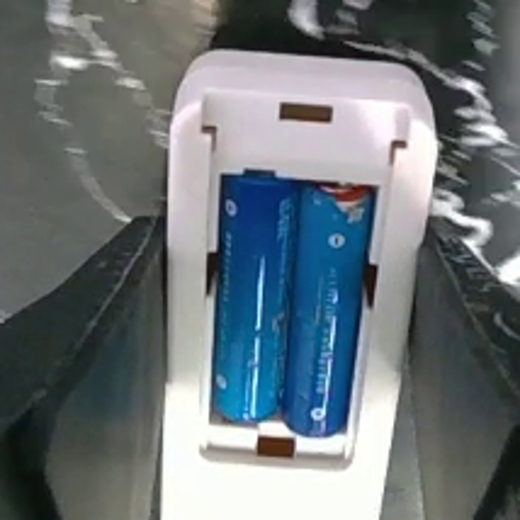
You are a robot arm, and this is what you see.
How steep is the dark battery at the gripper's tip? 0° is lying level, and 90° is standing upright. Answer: 5 degrees
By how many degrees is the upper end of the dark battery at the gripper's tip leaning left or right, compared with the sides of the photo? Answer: 6 degrees right
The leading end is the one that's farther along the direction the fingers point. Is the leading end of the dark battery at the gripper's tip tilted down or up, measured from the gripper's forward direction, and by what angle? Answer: 59 degrees up
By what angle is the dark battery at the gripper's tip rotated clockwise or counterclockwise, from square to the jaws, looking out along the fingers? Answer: 6 degrees clockwise
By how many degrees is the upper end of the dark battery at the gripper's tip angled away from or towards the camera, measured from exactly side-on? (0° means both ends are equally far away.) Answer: 31 degrees towards the camera
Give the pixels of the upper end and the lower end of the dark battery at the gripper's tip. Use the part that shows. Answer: <265, 175> and <241, 422>
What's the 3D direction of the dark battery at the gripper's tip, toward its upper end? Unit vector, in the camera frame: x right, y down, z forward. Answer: [0.08, -0.88, -0.47]
